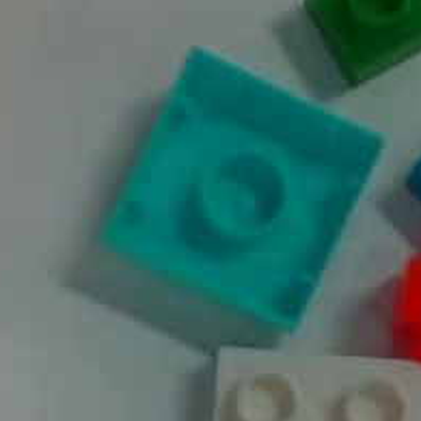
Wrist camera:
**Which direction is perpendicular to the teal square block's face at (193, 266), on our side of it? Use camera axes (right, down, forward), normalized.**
(-0.04, -0.22, -0.97)

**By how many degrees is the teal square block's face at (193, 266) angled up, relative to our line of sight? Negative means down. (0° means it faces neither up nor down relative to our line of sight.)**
10

